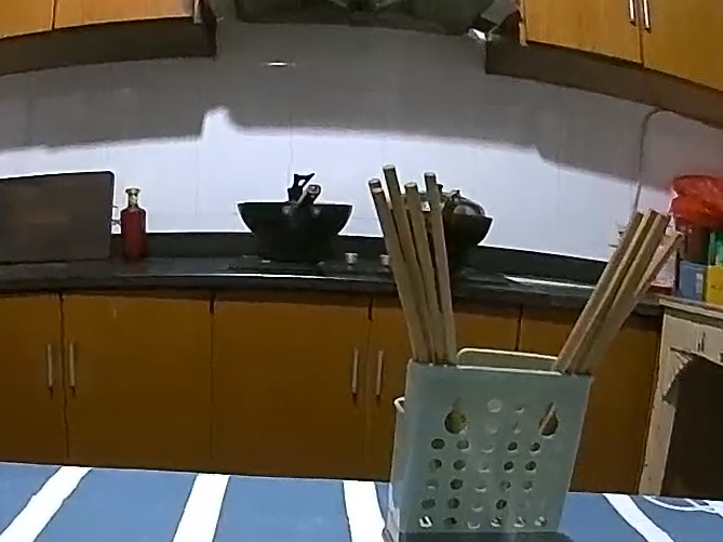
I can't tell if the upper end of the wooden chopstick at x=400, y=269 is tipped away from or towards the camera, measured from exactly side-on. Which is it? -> towards
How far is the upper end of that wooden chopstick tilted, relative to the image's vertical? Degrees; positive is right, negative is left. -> -15
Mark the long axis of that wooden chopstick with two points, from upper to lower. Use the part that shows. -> x=374, y=178 and x=422, y=361
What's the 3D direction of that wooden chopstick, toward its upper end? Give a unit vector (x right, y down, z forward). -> [-0.25, -0.88, -0.40]
